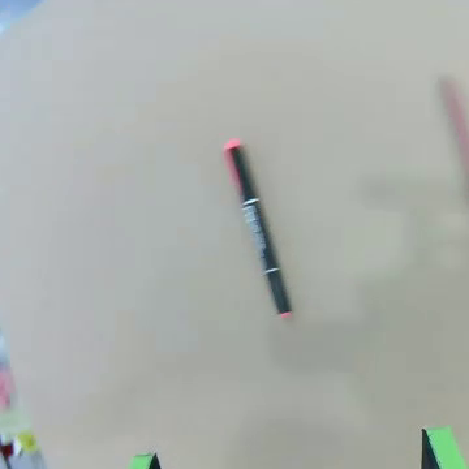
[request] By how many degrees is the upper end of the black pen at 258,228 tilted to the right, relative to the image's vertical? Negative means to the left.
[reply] -18
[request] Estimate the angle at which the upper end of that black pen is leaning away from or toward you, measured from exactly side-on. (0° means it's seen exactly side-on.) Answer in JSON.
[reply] {"direction": "away", "degrees": 7}
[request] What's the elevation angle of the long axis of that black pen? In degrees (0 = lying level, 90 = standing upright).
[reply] 0 deg.
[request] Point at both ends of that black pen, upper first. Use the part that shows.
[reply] 230,140 and 286,316
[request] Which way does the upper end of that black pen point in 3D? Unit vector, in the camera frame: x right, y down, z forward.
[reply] x=-0.30, y=-0.95, z=0.12
